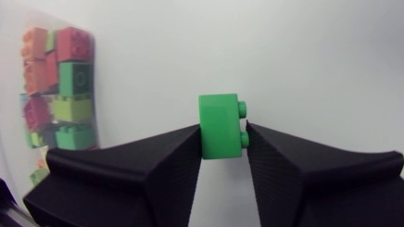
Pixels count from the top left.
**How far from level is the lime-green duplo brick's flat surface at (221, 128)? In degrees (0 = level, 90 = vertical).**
15 deg

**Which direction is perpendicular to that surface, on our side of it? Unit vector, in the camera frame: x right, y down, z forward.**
x=-0.10, y=0.00, z=-1.00

